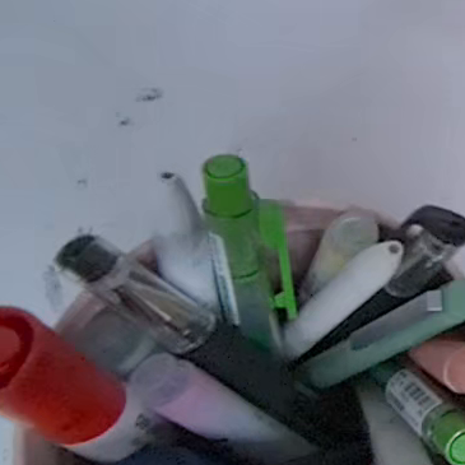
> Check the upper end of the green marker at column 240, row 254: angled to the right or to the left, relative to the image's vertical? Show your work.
Ends: upper column 219, row 155; lower column 260, row 352
Result: left
